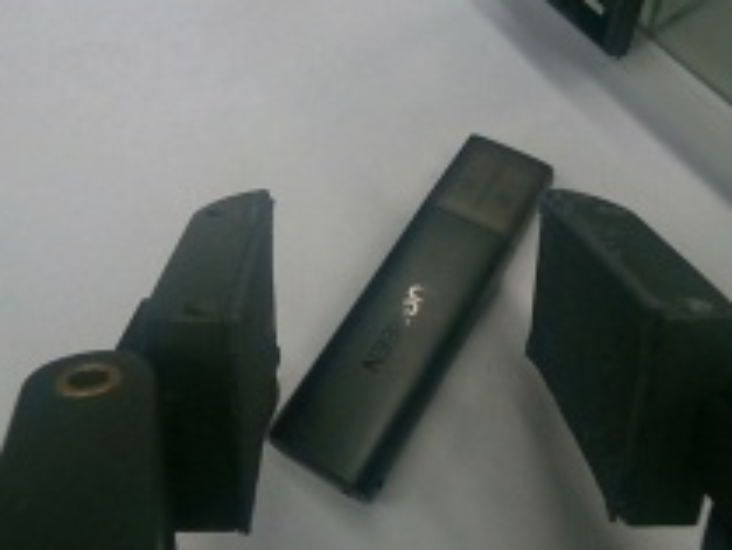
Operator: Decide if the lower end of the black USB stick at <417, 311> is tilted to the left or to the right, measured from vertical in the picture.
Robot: left
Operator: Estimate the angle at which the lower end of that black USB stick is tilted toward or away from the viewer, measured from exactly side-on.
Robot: 19° toward
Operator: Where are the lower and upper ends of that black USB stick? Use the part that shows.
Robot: <313, 472> and <520, 149>
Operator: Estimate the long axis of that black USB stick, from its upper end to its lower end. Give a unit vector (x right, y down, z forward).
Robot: x=-0.53, y=0.79, z=-0.32
